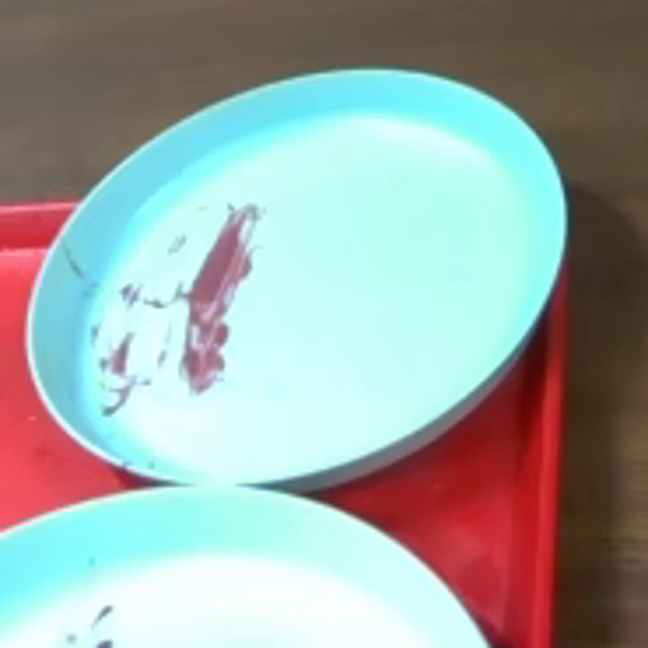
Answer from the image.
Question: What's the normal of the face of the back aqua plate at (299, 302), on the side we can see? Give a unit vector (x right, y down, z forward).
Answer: x=-0.25, y=-0.64, z=-0.73

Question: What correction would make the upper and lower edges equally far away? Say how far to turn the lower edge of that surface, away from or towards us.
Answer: turn it 43° away from us

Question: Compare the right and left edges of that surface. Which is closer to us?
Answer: right

